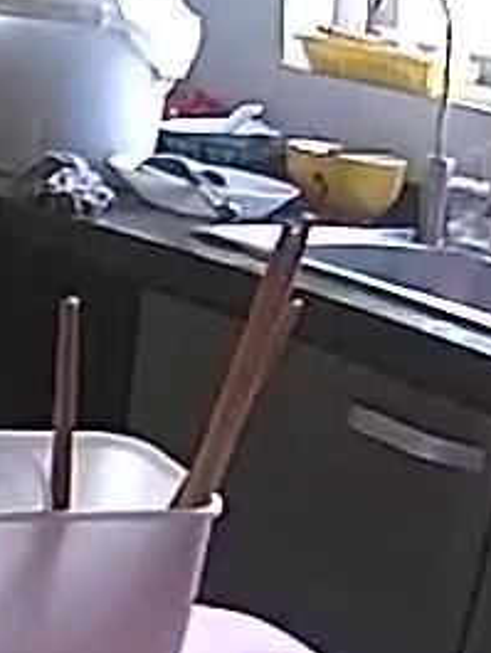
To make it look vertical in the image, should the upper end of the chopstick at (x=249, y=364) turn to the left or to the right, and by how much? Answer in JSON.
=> {"turn": "left", "degrees": 21}
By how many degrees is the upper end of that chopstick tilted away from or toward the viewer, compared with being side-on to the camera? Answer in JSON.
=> {"direction": "toward", "degrees": 16}
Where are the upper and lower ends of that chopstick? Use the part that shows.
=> (x=304, y=214) and (x=189, y=512)
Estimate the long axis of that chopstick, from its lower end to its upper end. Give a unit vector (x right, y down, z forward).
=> [0.36, -0.90, -0.26]
